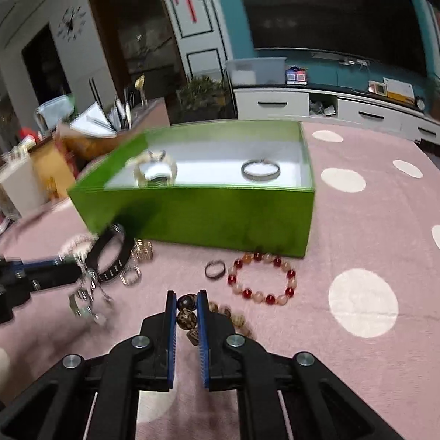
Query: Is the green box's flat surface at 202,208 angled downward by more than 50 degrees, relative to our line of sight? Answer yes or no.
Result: No.
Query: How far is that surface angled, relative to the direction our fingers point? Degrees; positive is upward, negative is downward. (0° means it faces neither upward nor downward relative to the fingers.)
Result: -33
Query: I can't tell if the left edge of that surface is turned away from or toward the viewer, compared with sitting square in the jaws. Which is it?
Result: Away from the viewer.
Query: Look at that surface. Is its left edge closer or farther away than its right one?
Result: Farther away.
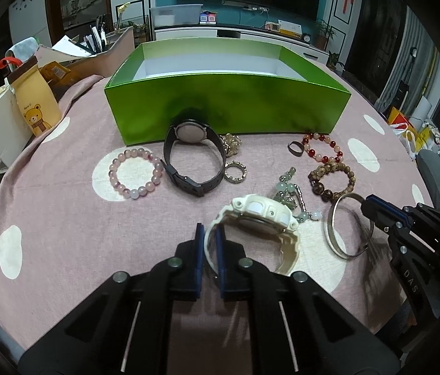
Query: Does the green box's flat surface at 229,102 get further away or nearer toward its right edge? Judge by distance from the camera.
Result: Further away.
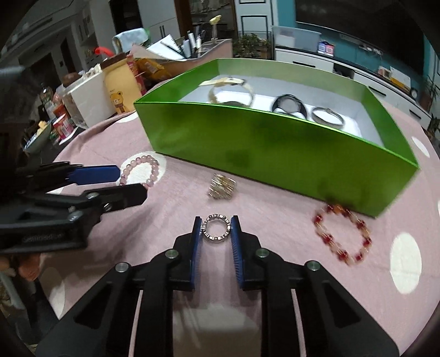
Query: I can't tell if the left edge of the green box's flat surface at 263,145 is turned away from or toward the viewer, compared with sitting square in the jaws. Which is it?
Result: Away from the viewer.
